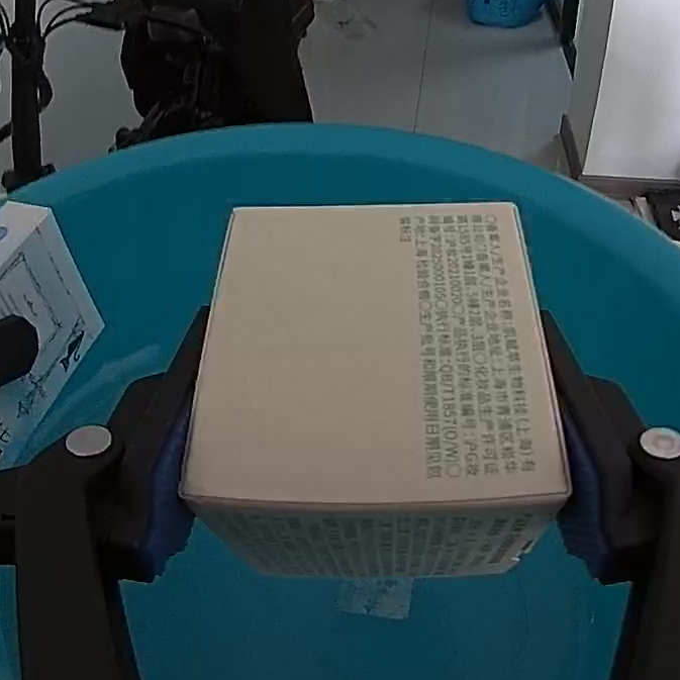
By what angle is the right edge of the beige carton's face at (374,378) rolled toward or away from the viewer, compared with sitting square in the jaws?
toward the viewer by 2 deg
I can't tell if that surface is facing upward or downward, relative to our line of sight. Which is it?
upward
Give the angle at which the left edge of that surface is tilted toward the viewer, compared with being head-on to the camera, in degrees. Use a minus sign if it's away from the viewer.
-2
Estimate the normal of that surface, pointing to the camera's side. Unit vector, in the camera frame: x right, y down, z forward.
(-0.07, -0.51, -0.86)
